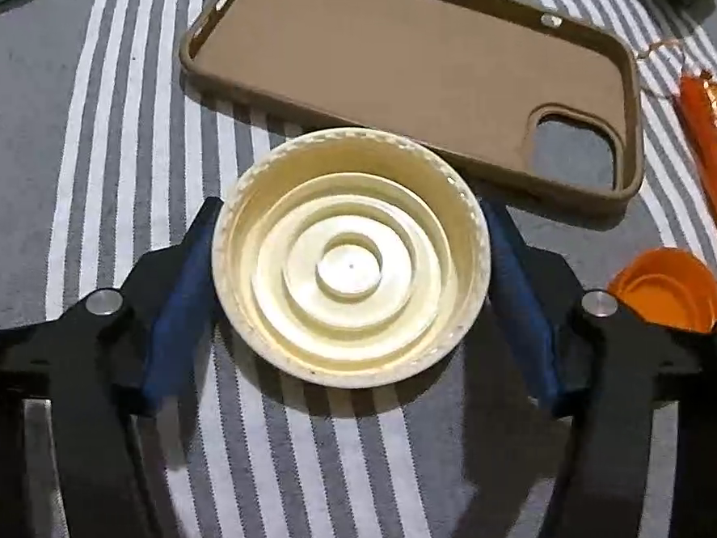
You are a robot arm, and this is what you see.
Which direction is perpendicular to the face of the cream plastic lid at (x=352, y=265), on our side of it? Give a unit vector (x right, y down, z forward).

x=0.08, y=-0.26, z=-0.96

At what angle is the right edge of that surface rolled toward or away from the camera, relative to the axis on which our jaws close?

3 degrees away from the camera

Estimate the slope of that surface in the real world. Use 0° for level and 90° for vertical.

3 degrees

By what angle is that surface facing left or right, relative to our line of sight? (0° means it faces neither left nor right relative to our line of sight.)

4 degrees right

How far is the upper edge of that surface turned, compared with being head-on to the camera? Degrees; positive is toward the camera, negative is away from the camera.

-16

